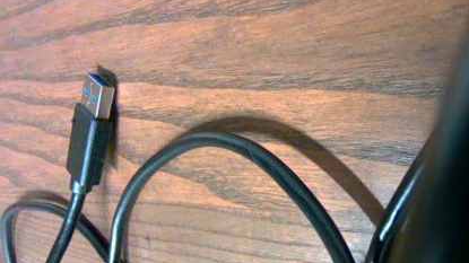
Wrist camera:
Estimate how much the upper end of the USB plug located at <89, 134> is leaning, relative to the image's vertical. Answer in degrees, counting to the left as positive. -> -8
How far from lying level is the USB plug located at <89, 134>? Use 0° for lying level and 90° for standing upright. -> 7°
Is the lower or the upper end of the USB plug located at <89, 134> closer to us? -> upper
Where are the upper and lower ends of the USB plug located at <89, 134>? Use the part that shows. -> <98, 75> and <81, 192>
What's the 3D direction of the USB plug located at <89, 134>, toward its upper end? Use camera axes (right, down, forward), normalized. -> x=0.29, y=-0.89, z=-0.35
